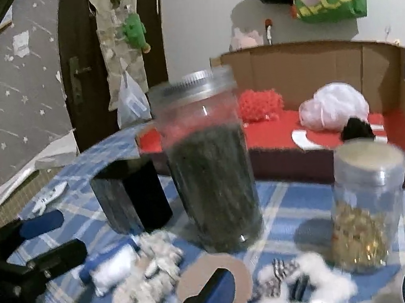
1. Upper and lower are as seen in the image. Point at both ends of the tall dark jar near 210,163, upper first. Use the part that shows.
190,73 and 238,252
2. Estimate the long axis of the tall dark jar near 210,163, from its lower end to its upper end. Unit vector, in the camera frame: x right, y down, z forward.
[-0.27, -0.91, -0.33]
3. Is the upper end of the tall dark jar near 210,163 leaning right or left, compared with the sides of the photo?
left
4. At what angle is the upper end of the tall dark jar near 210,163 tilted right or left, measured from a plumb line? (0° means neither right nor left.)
1° right
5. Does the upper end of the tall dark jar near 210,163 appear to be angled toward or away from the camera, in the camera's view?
toward
